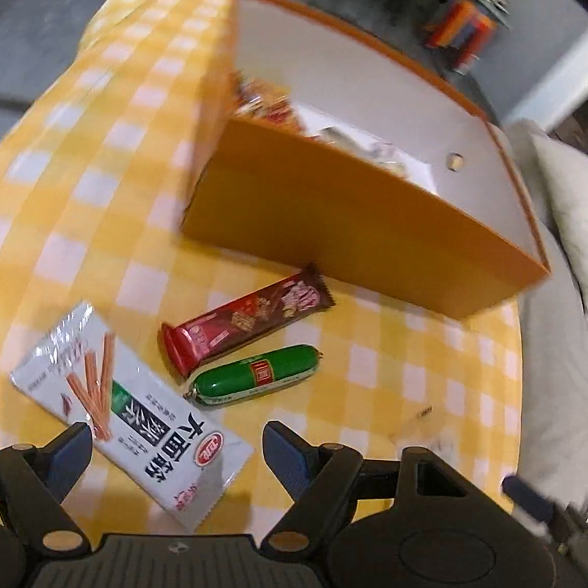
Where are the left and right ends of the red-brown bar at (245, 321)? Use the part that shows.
(164, 361) and (325, 281)
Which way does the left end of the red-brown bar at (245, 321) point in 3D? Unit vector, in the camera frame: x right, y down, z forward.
(-0.72, 0.36, -0.59)
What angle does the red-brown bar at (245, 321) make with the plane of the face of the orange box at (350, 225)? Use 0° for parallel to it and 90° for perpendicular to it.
36°
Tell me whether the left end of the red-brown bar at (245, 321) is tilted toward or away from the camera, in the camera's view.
toward the camera
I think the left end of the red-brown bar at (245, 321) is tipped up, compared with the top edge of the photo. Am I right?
no
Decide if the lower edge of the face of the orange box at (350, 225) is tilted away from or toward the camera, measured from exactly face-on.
away from the camera
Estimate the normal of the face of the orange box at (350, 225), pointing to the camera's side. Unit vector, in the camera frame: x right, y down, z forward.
(-0.01, 0.90, -0.44)
